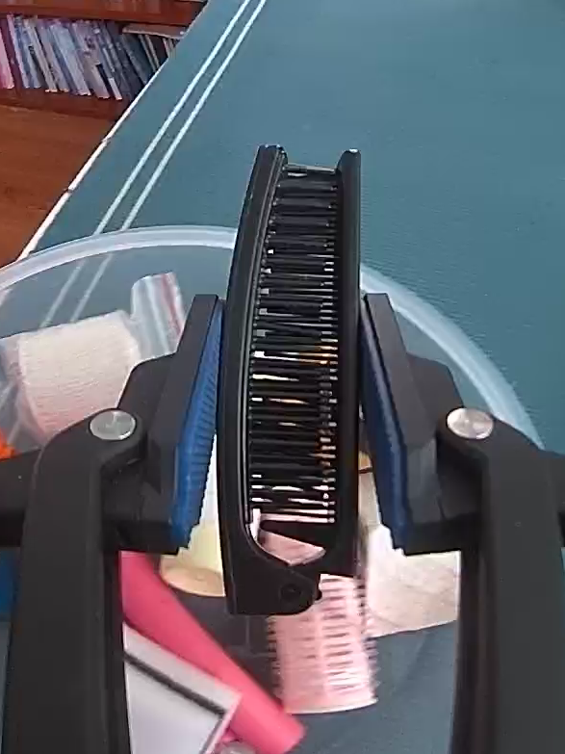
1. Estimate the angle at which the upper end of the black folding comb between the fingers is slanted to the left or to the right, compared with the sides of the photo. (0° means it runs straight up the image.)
right by 2 deg
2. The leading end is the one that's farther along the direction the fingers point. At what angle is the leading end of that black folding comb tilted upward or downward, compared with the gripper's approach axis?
up by 36 deg
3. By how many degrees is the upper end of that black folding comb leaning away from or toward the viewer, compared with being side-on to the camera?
away by 21 deg
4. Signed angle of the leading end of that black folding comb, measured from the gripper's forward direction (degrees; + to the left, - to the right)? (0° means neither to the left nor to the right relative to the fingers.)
-3
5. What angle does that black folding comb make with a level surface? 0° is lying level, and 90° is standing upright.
9 deg
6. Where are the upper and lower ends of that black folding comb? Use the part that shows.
(x=301, y=147) and (x=282, y=616)
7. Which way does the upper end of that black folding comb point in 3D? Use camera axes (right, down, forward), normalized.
[0.04, -0.95, 0.31]
